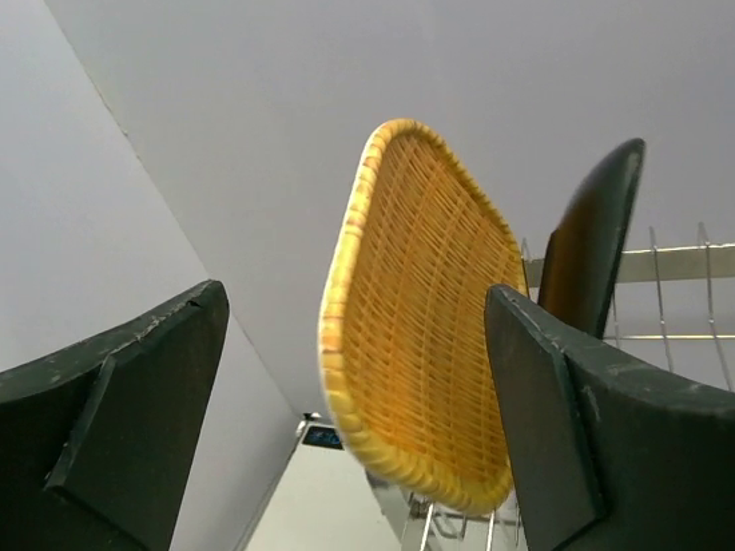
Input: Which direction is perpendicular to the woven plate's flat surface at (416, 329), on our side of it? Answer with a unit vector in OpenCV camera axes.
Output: [0.79, -0.15, -0.60]
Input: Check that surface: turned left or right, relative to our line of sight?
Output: Right.
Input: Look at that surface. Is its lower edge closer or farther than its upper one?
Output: Closer.
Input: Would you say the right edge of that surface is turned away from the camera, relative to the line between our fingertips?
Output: Yes.
